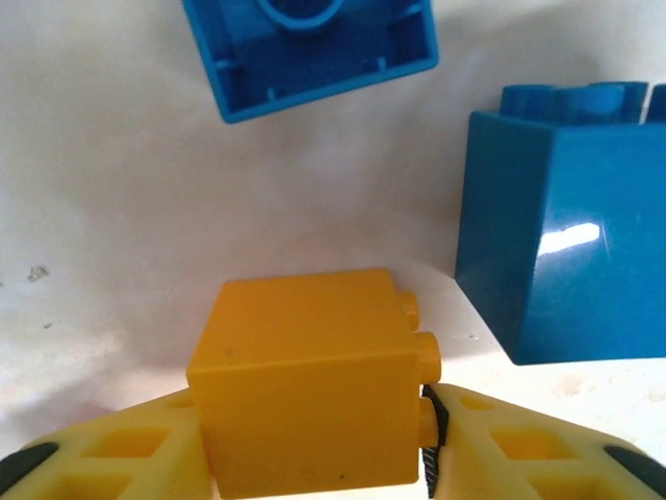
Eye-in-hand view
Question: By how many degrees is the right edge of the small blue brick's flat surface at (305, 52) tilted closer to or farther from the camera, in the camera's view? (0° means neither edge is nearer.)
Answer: 0°

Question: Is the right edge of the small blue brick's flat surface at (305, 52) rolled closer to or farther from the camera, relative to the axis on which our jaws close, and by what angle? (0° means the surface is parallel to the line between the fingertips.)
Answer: 3° farther from the camera

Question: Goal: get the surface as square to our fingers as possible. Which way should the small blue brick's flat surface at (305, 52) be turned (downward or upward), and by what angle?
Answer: Turn it 3° downward

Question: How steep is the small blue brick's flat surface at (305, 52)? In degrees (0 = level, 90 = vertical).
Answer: 1°

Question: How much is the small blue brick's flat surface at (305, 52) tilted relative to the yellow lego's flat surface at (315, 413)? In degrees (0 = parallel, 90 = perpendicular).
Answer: 1°

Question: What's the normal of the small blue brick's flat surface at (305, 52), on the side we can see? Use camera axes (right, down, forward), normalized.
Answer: (0.06, 0.38, -0.92)

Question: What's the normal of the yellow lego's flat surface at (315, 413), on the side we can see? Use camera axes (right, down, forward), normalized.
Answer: (0.05, 0.36, -0.93)

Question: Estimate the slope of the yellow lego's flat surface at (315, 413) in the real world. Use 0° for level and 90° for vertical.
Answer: 1°

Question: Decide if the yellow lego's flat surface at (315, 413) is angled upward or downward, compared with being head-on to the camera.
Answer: Downward

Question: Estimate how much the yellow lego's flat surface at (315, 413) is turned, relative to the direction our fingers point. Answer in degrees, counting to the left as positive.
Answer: -2

